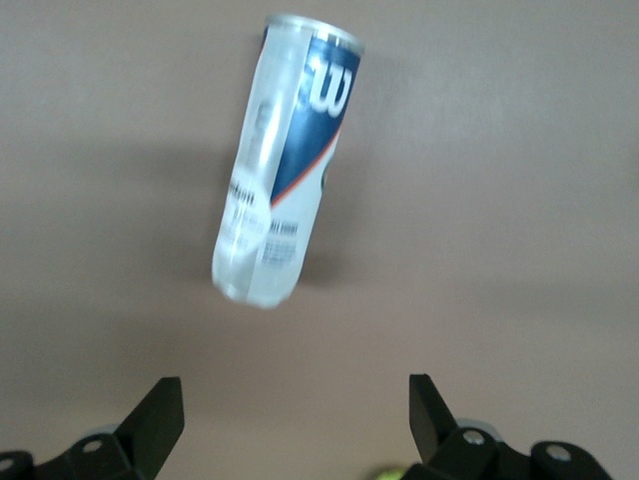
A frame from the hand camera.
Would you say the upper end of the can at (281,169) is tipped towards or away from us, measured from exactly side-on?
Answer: towards
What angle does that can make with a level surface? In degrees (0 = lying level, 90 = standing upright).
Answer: 0°
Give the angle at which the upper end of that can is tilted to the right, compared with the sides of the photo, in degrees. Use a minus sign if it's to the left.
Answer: 14
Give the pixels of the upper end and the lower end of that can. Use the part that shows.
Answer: (320,21) and (247,304)
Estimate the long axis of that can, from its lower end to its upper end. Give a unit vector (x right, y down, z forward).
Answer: [0.28, -0.92, -0.28]
